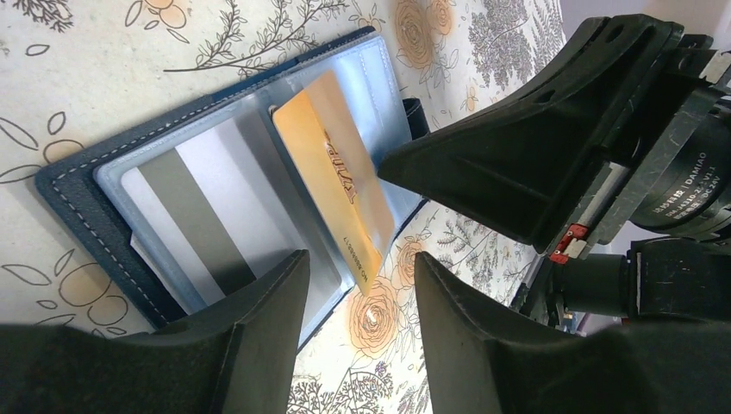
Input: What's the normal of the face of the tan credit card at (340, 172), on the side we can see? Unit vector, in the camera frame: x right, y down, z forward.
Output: x=0.87, y=-0.15, z=-0.48
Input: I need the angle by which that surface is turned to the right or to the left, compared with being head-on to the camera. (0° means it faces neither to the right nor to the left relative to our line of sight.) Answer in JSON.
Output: {"direction": "right", "degrees": 58}
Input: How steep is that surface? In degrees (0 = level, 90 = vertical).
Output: 15 deg.
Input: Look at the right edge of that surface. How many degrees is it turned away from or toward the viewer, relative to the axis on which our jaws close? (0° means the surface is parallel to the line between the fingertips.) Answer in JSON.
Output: {"direction": "away", "degrees": 60}
